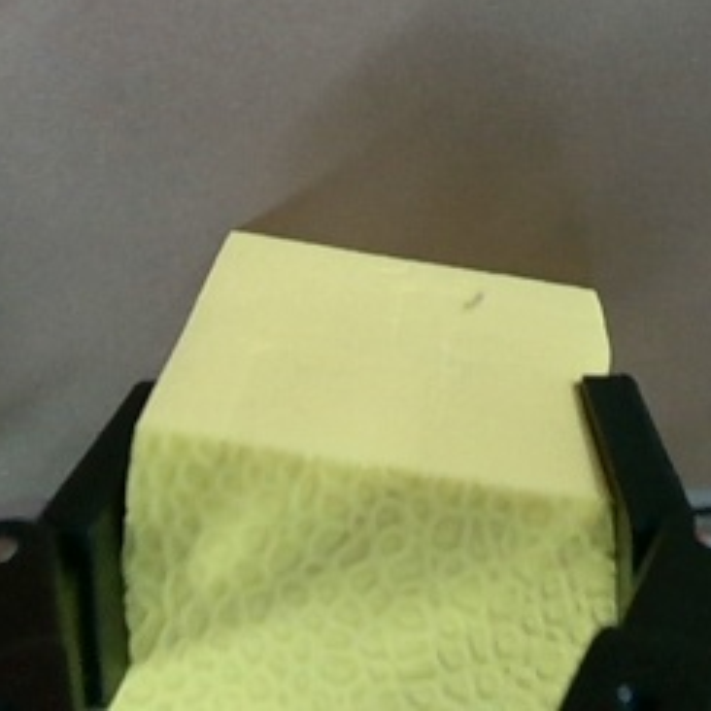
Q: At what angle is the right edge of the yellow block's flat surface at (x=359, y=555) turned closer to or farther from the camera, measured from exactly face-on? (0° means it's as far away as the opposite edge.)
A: 5 deg closer to the camera
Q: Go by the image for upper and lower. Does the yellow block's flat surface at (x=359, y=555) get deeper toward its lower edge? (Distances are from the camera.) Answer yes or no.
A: yes
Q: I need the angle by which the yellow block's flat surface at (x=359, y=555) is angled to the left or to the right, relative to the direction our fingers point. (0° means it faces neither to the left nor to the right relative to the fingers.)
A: 0 deg
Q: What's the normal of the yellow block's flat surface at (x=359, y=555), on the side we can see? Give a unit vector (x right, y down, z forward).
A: x=-0.08, y=0.34, z=-0.94
